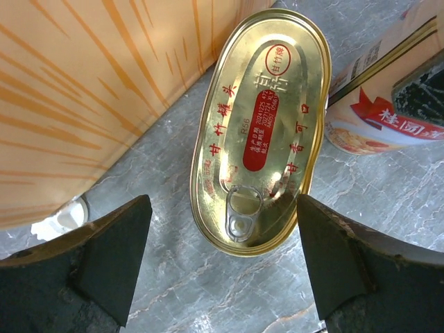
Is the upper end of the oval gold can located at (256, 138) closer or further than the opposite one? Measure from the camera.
further
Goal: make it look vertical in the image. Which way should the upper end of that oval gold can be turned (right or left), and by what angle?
turn it left by 12 degrees
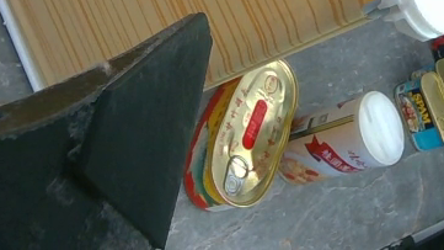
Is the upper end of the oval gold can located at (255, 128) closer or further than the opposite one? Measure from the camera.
further
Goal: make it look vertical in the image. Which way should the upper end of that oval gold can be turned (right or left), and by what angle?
turn it left by 19 degrees
